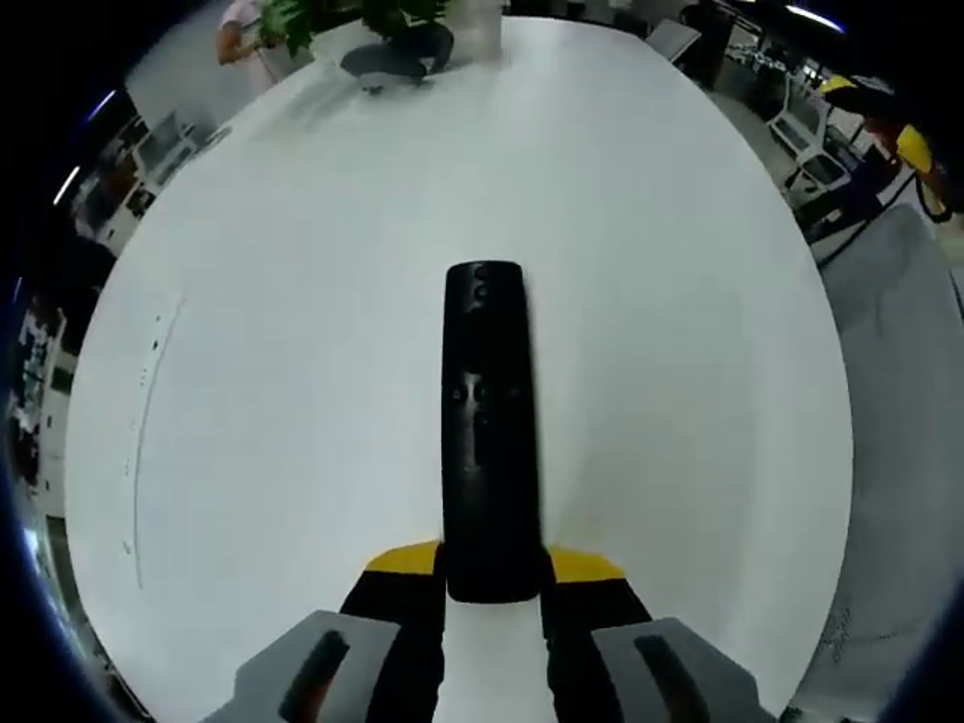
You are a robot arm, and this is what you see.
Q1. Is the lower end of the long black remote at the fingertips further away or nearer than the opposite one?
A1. nearer

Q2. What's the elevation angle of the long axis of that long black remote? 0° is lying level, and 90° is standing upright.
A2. 2°

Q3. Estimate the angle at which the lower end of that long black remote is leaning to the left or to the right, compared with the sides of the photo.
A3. 2° to the right

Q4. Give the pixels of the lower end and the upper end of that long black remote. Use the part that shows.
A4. (x=496, y=602) and (x=484, y=261)

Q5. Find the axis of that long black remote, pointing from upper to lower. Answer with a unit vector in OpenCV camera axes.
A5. x=0.02, y=0.93, z=-0.38

